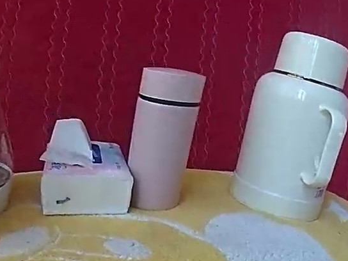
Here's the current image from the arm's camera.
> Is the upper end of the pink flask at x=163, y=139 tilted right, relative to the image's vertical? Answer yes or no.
Yes.
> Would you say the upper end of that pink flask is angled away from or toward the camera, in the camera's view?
Toward.
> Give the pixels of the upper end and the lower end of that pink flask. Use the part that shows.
x=174, y=68 and x=153, y=211
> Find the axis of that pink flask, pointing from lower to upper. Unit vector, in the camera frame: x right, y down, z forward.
[0.14, -0.96, -0.25]
